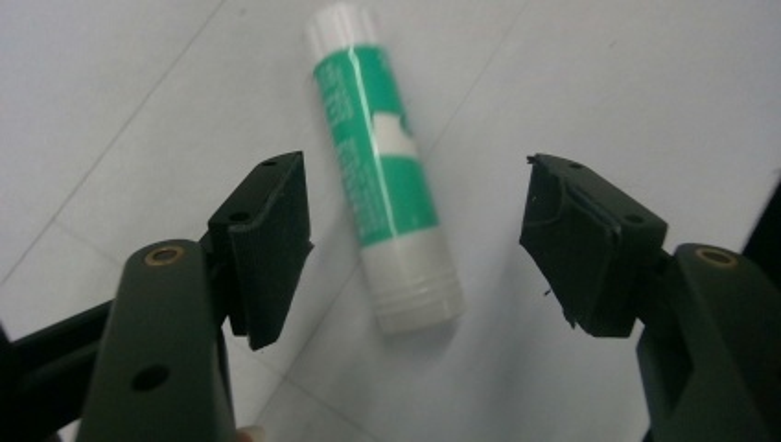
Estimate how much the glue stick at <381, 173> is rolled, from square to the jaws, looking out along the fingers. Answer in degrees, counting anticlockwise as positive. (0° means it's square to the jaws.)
15
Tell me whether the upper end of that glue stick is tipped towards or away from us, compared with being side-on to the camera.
away
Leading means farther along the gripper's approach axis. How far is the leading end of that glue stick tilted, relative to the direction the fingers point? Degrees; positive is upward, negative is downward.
67
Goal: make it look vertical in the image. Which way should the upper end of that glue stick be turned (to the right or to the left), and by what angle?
turn it 14° right
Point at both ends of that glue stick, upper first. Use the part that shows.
<338, 3> and <421, 327>
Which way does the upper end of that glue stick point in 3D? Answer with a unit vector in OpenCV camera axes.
[-0.24, -0.97, 0.09]
